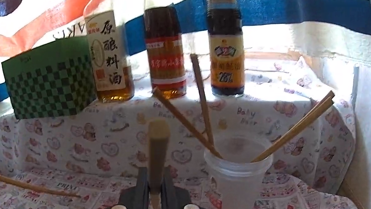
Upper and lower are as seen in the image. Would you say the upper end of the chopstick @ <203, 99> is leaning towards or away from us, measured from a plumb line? Towards
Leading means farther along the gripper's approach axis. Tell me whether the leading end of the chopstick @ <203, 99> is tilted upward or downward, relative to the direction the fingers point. Down
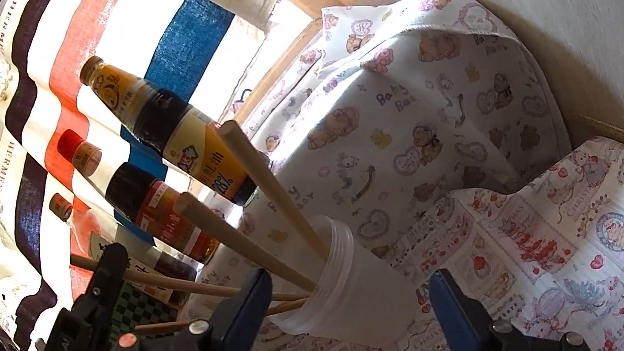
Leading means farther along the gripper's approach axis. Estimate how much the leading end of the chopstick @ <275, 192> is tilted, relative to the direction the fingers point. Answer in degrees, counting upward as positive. -49
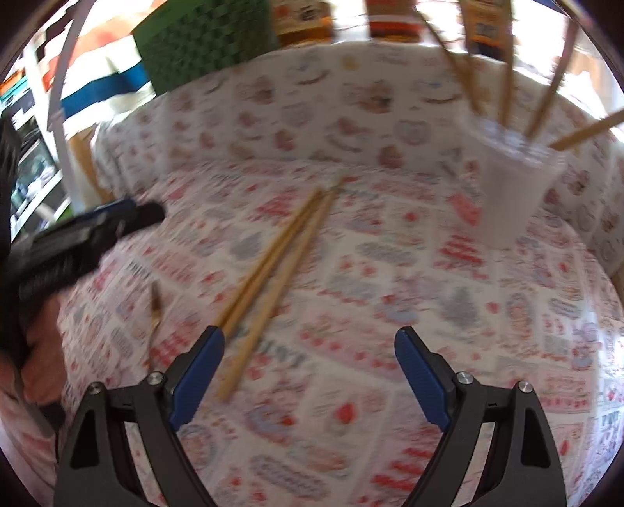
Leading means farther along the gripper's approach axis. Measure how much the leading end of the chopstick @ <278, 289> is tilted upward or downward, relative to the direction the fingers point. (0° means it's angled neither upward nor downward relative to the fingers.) Up by 40°
